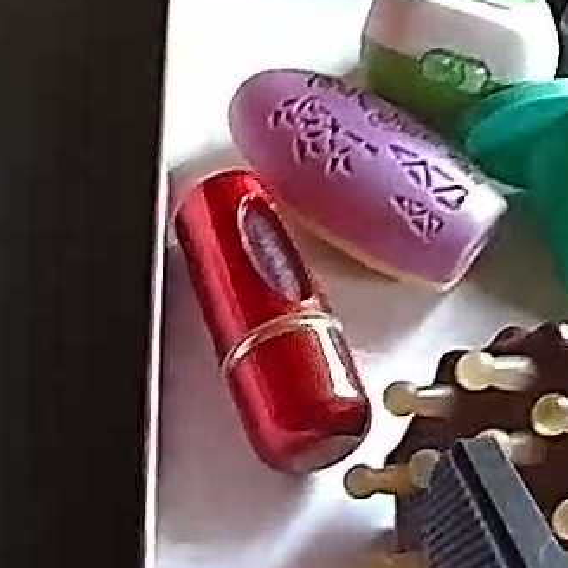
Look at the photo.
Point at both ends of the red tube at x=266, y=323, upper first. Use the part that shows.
x=205, y=179 and x=327, y=466
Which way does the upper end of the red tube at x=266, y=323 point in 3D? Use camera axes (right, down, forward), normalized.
[-0.35, -0.78, 0.52]
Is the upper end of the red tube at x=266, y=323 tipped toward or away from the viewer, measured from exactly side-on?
away from the viewer
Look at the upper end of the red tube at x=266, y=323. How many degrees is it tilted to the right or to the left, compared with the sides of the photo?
to the left by 23 deg
